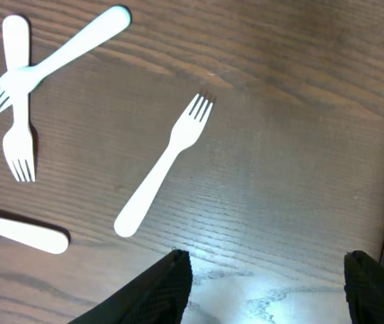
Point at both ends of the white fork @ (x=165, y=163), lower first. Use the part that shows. (x=118, y=234) and (x=207, y=99)
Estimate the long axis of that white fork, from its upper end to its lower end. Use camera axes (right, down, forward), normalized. [-0.54, 0.83, 0.15]
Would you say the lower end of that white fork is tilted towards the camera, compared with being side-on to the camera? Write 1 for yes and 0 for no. 0
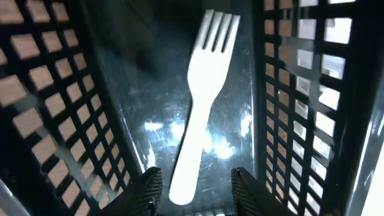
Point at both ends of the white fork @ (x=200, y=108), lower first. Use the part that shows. (x=181, y=205) and (x=218, y=11)
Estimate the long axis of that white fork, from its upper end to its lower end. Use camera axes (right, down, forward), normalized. [-0.16, 0.90, 0.42]
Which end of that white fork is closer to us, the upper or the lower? upper
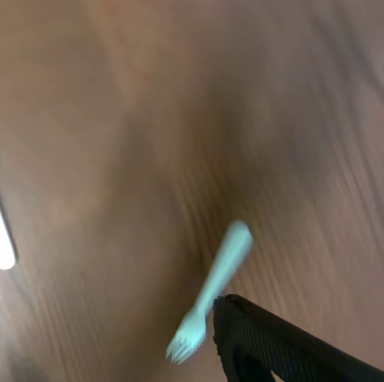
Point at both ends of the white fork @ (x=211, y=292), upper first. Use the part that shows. (x=245, y=223) and (x=175, y=363)
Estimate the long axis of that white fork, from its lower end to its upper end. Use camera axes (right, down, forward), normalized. [0.41, -0.88, 0.23]
